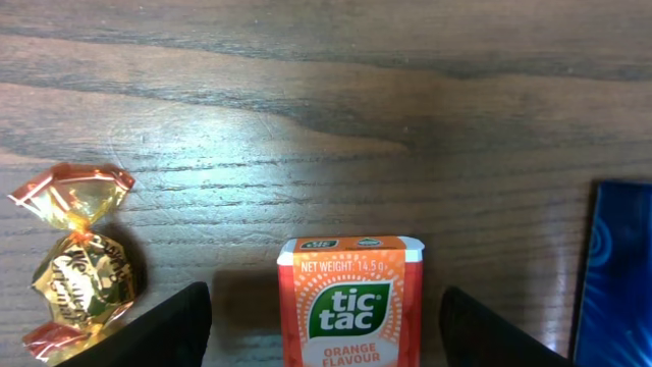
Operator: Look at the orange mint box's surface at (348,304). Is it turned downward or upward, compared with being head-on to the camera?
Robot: down
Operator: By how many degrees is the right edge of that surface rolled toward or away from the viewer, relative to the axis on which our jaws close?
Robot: 4 degrees away
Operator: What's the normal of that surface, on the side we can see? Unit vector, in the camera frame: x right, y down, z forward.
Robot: (0.02, 0.07, -1.00)
